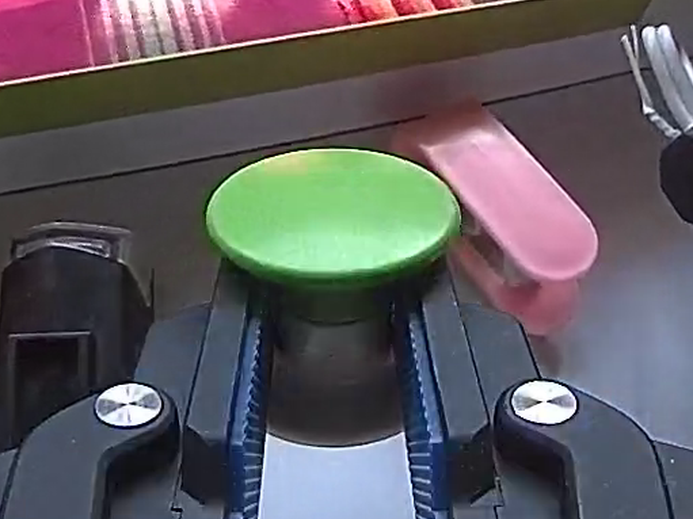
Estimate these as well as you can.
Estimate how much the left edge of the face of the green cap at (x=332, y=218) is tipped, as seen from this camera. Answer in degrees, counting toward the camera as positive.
-1
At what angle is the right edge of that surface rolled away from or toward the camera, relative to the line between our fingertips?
Toward the camera by 2°.
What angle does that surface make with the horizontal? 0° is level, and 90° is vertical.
21°.
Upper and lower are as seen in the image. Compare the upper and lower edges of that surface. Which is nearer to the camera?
The lower edge.
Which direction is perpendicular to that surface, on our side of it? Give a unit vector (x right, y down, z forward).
[-0.01, -0.71, -0.71]
